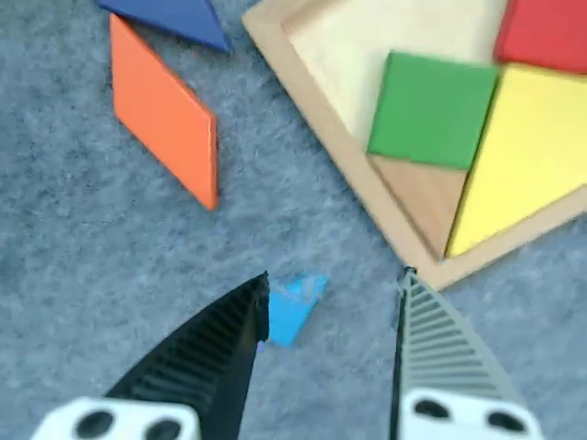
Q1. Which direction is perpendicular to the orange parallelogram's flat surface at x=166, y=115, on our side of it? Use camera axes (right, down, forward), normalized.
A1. (-0.10, 0.24, -0.97)

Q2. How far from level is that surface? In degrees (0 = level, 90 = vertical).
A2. 2 deg.

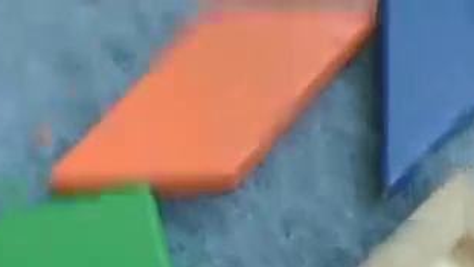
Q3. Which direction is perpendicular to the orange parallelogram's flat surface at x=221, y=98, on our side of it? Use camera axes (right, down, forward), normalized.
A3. (-0.08, -0.44, -0.89)

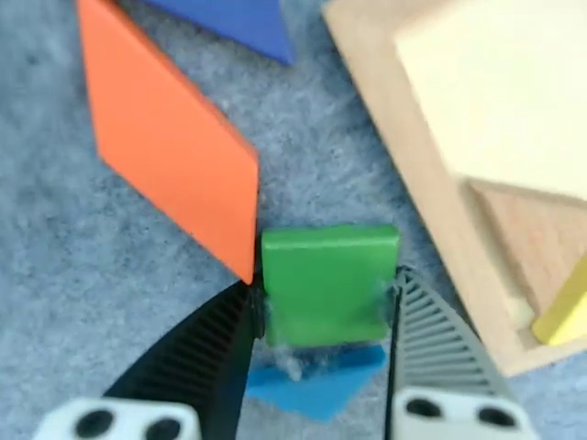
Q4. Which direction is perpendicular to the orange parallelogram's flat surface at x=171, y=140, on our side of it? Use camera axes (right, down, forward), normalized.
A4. (0.00, 0.50, -0.87)

